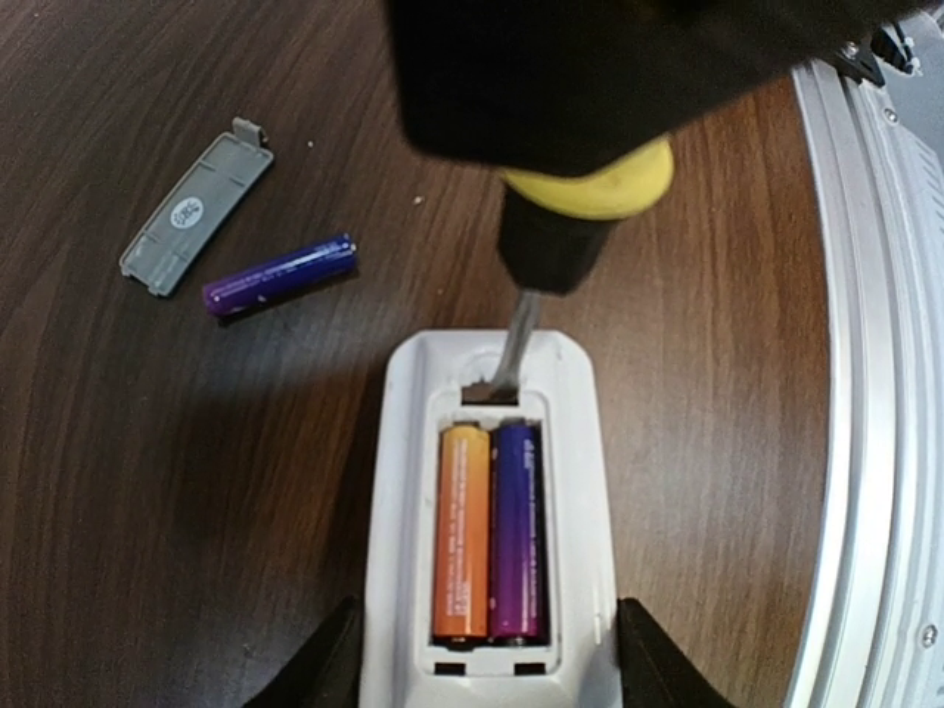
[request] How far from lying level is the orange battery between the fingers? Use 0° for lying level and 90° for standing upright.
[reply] 20 degrees.
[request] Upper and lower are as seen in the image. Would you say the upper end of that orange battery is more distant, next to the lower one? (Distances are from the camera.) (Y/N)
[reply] Y
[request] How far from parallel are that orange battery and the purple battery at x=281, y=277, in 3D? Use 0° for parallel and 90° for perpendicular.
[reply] 64 degrees.
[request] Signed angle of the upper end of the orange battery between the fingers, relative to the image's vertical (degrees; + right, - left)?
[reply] 3
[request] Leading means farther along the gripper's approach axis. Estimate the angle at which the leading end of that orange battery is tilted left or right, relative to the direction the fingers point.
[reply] Right by 1 degree.
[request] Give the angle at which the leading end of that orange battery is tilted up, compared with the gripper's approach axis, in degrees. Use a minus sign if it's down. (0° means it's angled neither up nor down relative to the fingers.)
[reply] 31
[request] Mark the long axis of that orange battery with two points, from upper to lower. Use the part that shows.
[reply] x=468, y=425 and x=458, y=641
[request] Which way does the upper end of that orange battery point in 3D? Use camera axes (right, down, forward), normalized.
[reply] [0.04, -0.80, 0.60]
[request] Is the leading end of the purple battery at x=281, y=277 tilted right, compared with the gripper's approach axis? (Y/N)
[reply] Y
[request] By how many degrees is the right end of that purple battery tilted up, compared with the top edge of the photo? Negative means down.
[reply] 20
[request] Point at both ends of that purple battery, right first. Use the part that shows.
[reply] x=357, y=250 and x=205, y=306
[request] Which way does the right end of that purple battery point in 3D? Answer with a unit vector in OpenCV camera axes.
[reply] [0.91, -0.34, 0.23]
